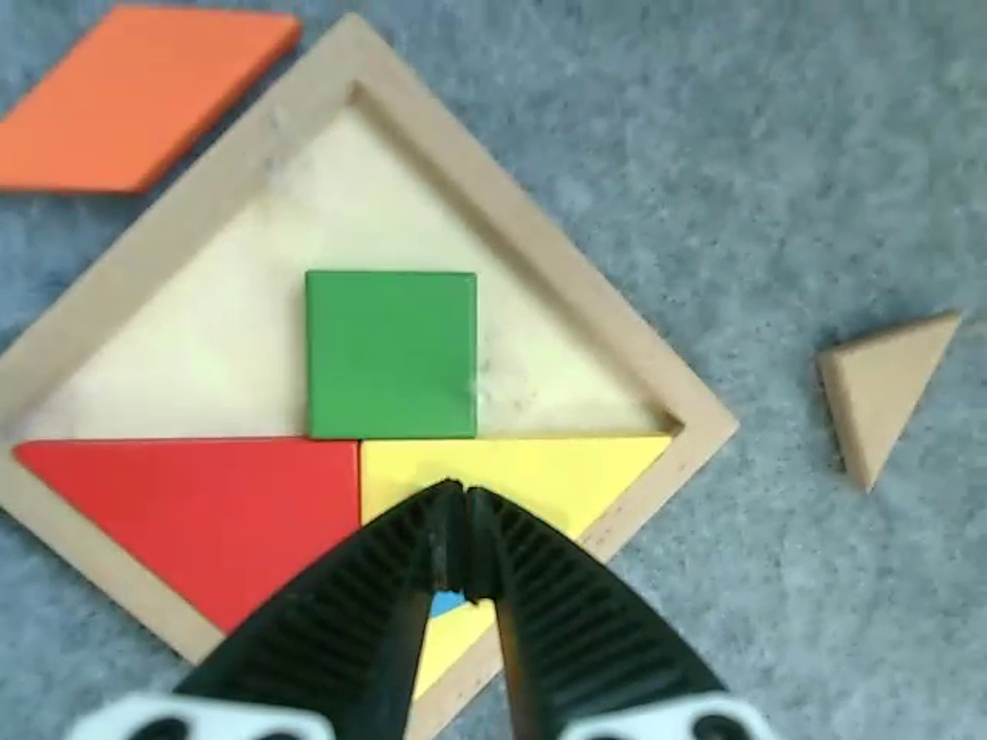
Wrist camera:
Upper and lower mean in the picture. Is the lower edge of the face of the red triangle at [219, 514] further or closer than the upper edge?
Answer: further
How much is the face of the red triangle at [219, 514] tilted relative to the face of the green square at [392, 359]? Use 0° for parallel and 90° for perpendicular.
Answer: 1 degree
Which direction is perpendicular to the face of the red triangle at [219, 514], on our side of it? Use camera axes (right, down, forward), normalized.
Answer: [0.09, 0.08, -0.99]
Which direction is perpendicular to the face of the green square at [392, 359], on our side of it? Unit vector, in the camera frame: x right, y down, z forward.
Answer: [0.07, 0.08, -0.99]
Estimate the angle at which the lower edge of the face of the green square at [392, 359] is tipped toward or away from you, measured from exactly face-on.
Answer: away by 4 degrees
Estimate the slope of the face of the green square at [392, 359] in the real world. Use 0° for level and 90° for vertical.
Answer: 3 degrees
